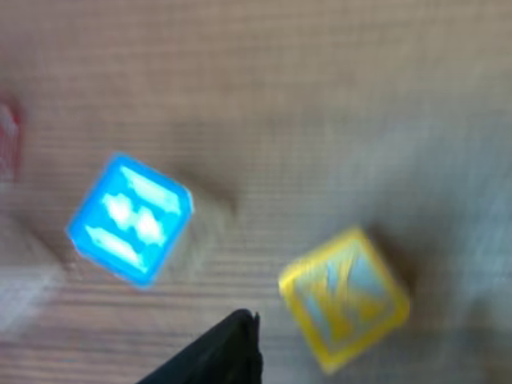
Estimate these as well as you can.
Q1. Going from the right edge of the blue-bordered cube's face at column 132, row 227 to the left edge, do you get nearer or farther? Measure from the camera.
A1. farther

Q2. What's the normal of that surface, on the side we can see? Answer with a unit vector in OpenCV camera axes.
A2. [-0.37, -0.17, -0.92]

